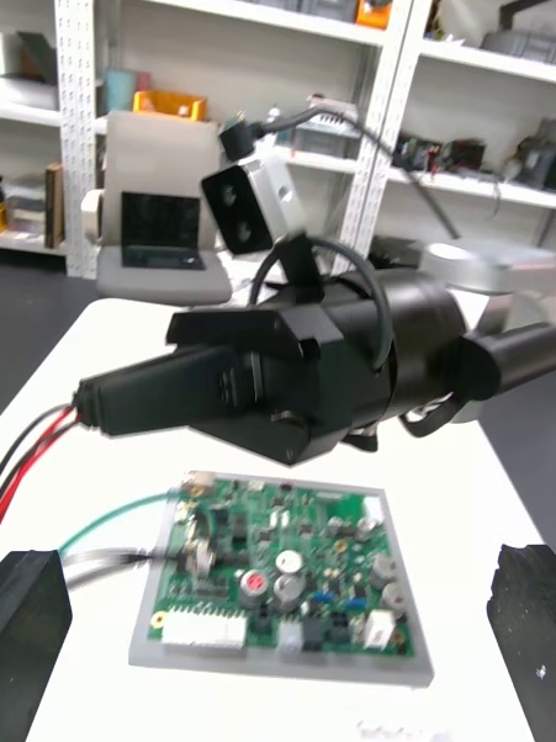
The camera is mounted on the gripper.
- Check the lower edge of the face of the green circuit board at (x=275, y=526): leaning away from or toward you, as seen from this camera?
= Toward.
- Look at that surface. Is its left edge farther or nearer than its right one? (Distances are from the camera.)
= Nearer.
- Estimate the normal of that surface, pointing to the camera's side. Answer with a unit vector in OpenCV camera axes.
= [0.16, -0.85, -0.51]
